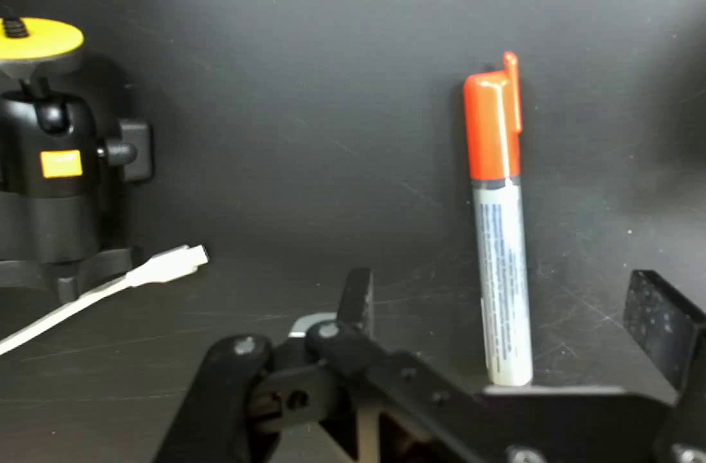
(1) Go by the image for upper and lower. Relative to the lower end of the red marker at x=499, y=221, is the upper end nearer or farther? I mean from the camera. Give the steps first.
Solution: Ends: upper x=487, y=54; lower x=511, y=386
Axis, lower to upper (right, down, forward): x=-0.16, y=-0.95, z=-0.26
Result: nearer
